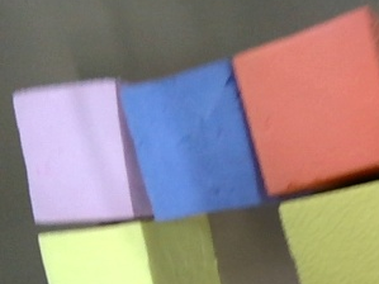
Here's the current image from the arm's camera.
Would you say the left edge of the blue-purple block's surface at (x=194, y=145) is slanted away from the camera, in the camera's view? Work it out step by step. Normal (right, down, forward): x=-0.62, y=0.00, z=-0.78
Result: yes
